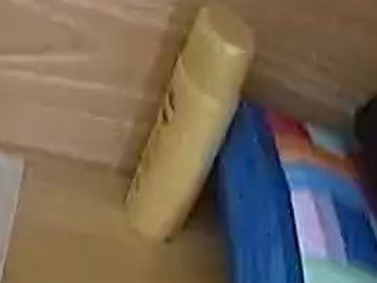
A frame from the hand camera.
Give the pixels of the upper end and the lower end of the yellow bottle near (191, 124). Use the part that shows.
(233, 12) and (145, 235)
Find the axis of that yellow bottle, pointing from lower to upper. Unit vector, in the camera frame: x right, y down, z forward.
(0.34, -0.80, -0.50)
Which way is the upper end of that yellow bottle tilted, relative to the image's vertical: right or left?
Right.
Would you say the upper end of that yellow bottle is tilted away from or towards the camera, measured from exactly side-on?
Towards the camera.
